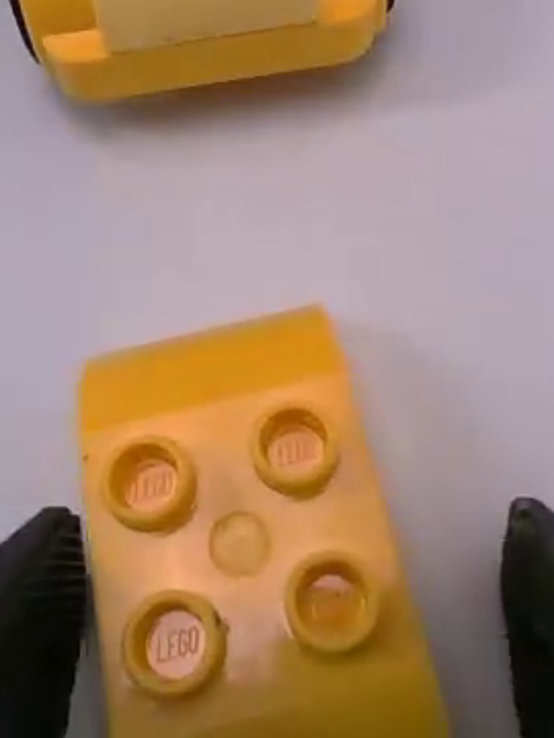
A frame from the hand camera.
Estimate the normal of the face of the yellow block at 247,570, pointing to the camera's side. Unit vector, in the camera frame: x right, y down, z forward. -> (-0.08, -0.32, -0.94)
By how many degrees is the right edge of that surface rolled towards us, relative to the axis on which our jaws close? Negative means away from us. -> 3
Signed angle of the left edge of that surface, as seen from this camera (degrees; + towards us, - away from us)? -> -7
